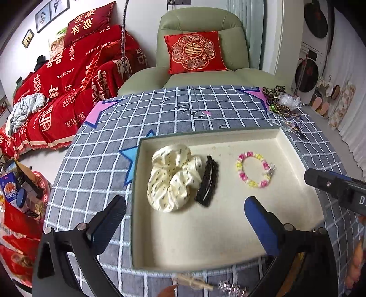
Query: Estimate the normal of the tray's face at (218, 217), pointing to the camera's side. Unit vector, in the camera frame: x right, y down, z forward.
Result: (-0.06, -0.65, -0.76)
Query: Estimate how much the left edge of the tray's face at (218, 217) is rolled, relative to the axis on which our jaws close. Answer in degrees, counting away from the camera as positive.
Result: 3
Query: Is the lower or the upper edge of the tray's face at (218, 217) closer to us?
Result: lower
